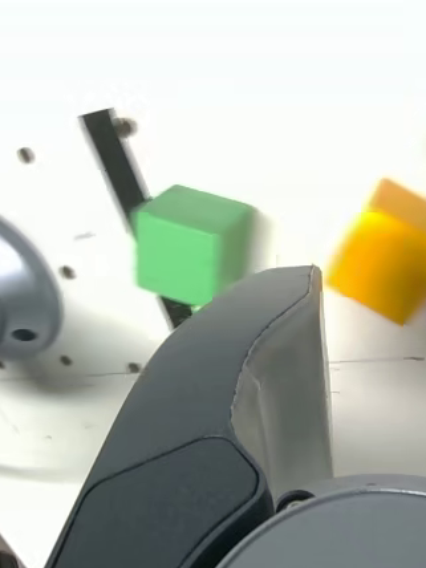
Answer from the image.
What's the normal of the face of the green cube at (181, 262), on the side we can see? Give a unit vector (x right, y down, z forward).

x=-0.37, y=0.45, z=-0.81

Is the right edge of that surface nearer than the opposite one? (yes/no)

Yes

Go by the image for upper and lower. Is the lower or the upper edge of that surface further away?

Lower

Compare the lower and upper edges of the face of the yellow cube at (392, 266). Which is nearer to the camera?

Upper

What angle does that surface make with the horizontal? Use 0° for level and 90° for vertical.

1°

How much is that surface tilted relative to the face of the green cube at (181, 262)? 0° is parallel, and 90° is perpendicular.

1°

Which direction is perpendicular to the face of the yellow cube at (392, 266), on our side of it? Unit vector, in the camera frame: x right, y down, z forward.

x=-0.39, y=0.45, z=-0.80

